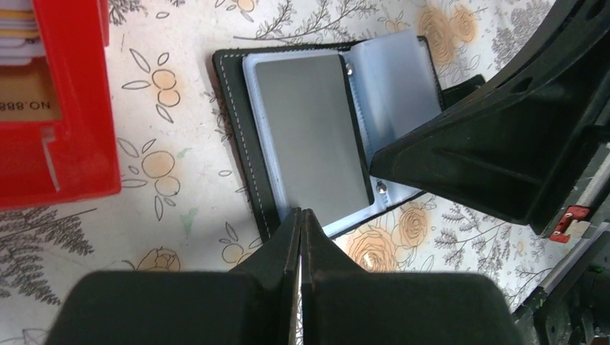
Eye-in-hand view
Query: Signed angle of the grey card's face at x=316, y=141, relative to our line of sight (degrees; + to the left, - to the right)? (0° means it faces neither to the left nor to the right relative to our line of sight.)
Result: -34
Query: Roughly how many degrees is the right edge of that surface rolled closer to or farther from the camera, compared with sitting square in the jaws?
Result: 31 degrees farther
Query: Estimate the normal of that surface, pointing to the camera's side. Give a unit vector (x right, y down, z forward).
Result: (0.52, -0.04, -0.85)
